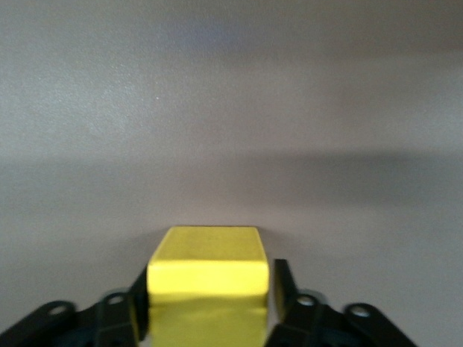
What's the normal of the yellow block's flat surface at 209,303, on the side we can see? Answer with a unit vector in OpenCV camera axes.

(0.03, 0.10, -0.99)

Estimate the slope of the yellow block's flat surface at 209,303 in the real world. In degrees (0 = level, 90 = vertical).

2 deg

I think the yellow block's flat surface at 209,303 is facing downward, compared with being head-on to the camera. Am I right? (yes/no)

yes

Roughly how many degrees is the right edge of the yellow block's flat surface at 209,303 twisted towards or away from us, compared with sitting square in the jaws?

3 deg away

